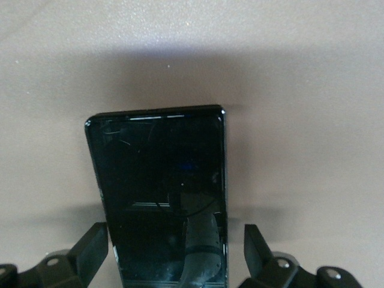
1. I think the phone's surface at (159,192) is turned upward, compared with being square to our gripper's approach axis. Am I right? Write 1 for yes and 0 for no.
0
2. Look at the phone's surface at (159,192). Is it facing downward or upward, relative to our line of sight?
Down
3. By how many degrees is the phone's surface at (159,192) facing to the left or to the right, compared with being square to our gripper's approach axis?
Left by 2 degrees
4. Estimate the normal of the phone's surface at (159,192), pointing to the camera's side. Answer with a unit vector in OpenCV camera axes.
x=-0.02, y=0.33, z=-0.94
